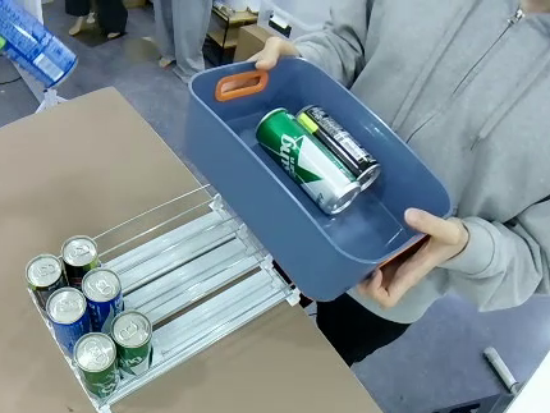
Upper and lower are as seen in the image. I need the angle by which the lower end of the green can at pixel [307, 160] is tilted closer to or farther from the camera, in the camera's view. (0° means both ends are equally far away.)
21 degrees closer to the camera.
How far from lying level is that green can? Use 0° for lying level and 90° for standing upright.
4 degrees.
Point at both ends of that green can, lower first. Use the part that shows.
[346, 207] and [266, 114]
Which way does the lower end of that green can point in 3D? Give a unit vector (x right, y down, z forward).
(0.59, 0.74, -0.32)
